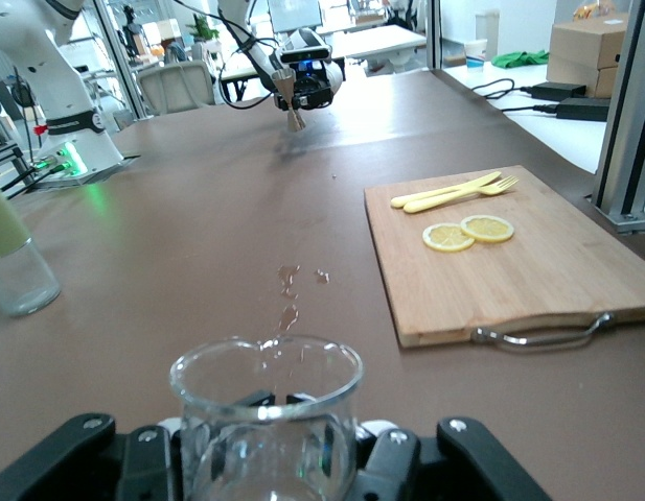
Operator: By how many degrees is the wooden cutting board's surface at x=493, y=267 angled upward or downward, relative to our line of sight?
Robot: Up by 55°.
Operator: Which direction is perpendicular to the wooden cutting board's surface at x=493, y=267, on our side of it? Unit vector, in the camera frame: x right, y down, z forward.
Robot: [-0.15, -0.84, -0.52]
